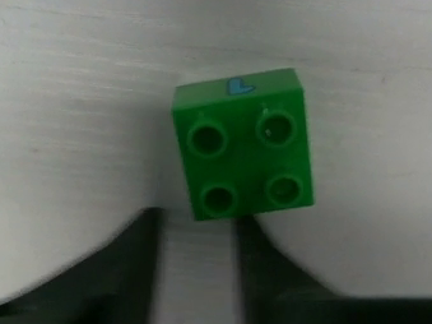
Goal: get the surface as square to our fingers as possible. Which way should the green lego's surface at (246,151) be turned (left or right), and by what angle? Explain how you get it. Normal (right, down, forward): [-0.03, 0.39, -0.92]
Fingers: [0.01, -0.77, 0.64]
Result: Turn it 1 degree right.
